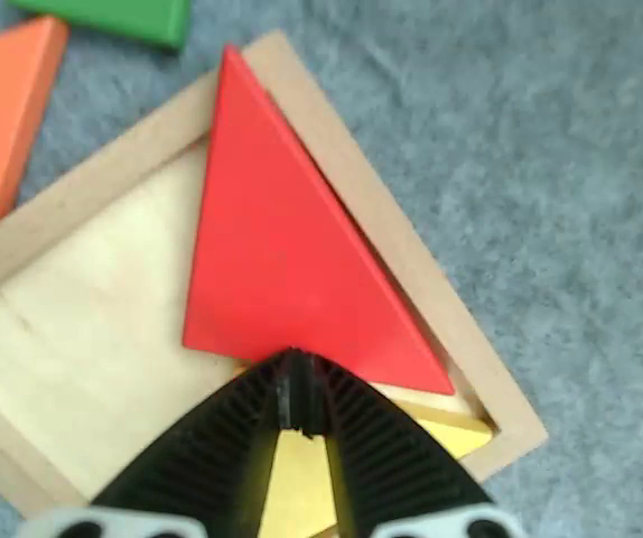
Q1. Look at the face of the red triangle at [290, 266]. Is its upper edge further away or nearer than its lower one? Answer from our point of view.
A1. Nearer

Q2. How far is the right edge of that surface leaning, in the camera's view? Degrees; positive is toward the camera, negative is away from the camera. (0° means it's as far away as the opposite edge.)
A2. 6

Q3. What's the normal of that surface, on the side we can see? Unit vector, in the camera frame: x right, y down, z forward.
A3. (-0.04, 0.31, -0.95)

